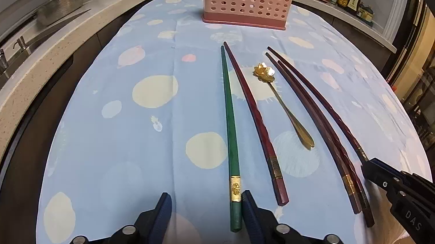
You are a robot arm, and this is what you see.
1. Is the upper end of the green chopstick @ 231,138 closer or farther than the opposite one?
Farther
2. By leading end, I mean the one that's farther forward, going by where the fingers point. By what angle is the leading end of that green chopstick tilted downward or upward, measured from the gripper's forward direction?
45° up
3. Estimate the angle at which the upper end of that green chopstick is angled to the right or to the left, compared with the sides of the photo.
4° left
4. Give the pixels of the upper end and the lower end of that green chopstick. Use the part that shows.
222,45 and 236,232
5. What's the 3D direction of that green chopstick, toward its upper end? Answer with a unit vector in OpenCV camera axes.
(-0.02, -0.78, 0.63)
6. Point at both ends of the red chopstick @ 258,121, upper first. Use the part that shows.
224,42 and 283,205
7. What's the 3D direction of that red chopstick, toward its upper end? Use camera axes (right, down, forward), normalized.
(-0.16, -0.78, 0.61)
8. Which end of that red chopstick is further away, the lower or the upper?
Upper
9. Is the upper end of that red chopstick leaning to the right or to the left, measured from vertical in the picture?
Left
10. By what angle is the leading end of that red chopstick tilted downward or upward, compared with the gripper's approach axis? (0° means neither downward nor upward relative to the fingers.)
45° up
